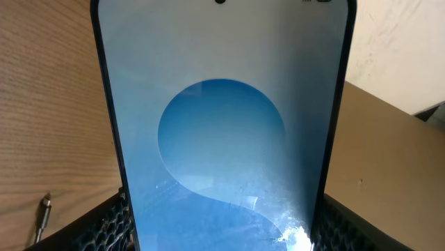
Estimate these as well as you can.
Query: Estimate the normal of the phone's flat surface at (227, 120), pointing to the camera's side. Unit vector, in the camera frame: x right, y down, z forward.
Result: (-0.05, 0.32, -0.95)
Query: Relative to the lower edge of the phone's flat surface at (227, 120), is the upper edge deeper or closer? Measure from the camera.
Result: Closer
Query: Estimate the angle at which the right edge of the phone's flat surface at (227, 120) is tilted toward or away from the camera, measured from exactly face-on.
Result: 2° toward
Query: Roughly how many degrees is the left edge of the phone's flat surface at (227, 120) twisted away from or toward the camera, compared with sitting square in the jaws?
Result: 2° away
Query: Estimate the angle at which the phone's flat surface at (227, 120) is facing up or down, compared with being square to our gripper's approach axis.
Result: 7° up
